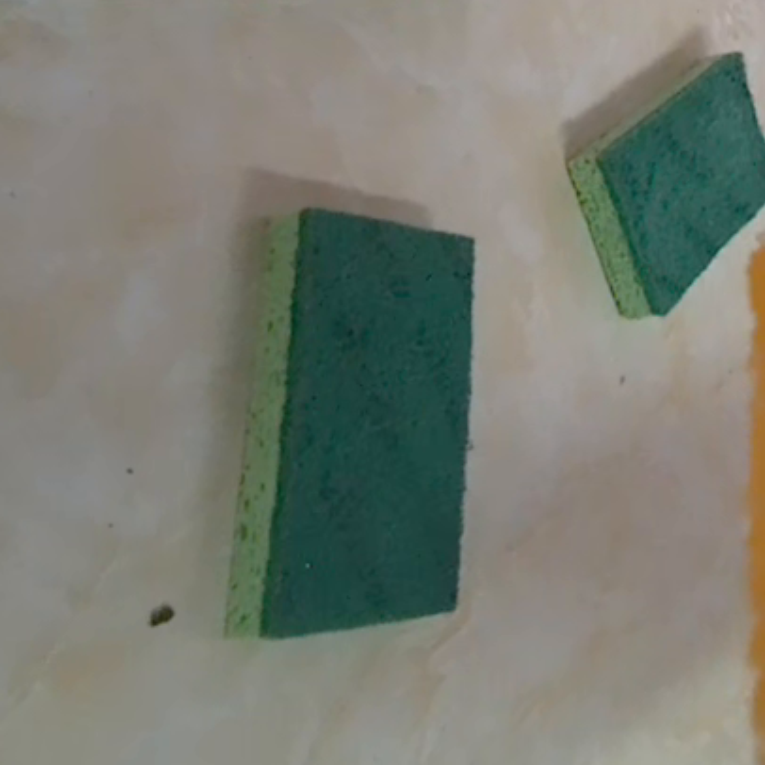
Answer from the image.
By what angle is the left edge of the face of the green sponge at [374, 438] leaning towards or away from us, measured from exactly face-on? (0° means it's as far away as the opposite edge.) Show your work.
Normal (right, down, forward): (0.66, -0.01, -0.75)
Result: 41° towards
